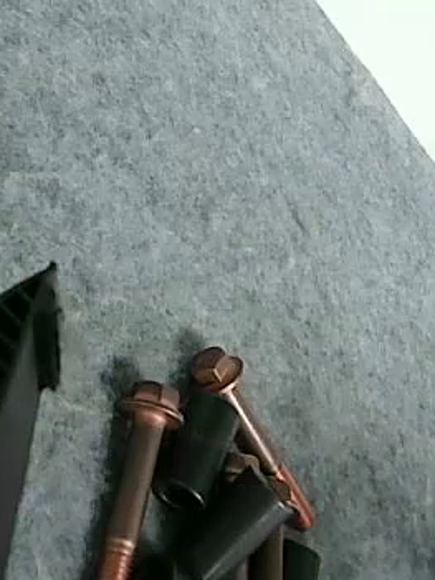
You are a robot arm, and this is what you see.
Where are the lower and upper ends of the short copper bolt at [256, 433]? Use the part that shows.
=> [313, 525] and [204, 349]
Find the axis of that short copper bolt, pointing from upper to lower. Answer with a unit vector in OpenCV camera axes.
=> [0.46, 0.78, 0.43]
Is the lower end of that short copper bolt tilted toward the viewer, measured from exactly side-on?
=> no
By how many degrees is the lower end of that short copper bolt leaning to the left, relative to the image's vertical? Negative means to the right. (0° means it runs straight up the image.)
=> -32
